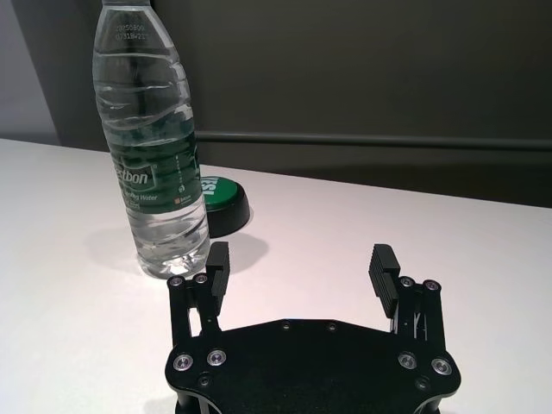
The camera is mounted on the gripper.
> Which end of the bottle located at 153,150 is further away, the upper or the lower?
The lower end
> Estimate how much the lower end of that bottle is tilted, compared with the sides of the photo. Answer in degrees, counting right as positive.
12
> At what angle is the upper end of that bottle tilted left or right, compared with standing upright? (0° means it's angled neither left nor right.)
0 degrees
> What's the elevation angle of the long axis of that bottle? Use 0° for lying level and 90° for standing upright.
88 degrees
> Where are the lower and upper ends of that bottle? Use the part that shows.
180,278 and 122,0
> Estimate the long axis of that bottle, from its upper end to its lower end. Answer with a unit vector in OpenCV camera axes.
[0.03, 0.88, 0.47]
